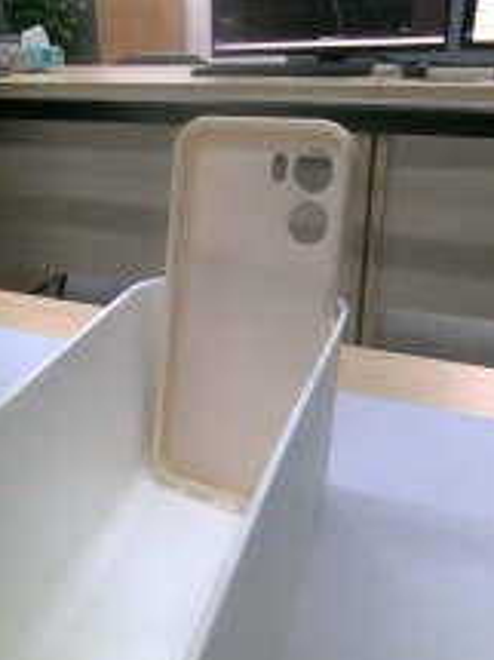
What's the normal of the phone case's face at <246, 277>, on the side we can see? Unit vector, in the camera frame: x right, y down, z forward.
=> (-0.40, 0.19, -0.90)
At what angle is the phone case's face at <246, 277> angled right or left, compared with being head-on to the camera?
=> 24 degrees left
